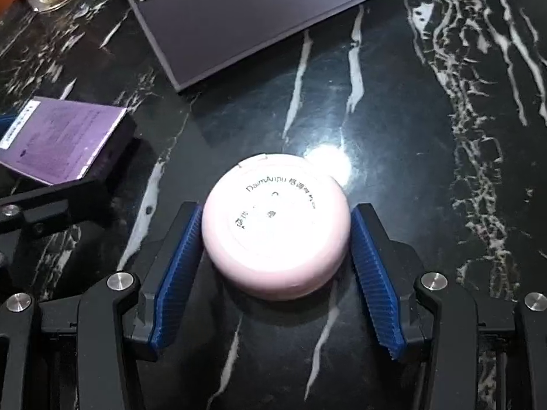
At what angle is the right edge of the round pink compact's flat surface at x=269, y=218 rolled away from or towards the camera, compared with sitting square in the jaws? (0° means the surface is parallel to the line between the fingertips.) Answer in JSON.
{"direction": "towards", "degrees": 6}
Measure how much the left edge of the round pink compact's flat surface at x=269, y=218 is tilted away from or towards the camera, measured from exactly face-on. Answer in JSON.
{"direction": "away", "degrees": 8}
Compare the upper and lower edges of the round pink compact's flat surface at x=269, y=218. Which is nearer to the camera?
the lower edge
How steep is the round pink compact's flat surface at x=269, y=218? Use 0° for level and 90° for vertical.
2°
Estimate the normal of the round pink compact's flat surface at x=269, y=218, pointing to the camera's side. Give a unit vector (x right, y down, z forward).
x=-0.11, y=-0.42, z=-0.90
